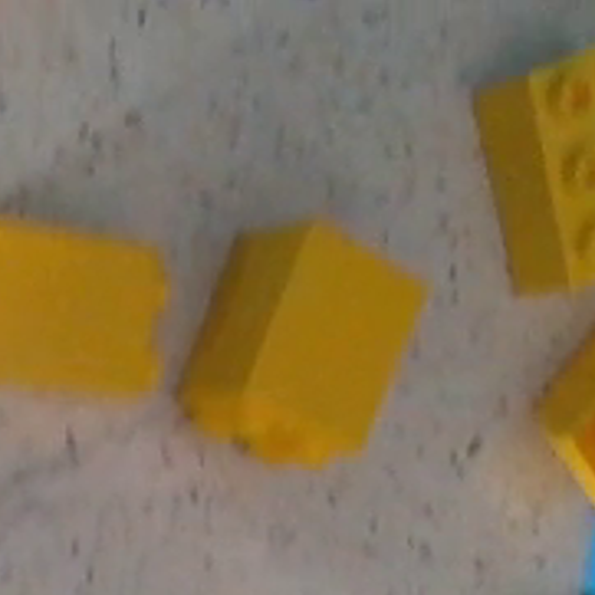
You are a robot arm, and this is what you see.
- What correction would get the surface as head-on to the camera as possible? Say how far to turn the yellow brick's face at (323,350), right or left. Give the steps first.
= Normal (right, down, forward): (0.52, -0.07, -0.85)
Result: Turn it 32 degrees left
